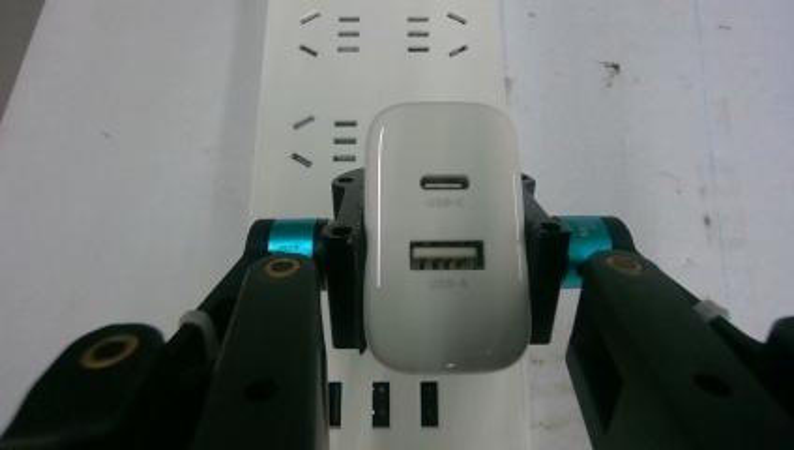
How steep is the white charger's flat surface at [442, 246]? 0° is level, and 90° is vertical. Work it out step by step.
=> Normal (right, down, forward): [-0.03, -0.24, -0.97]
Up: [0.01, -0.24, -0.97]
Result: 2 degrees
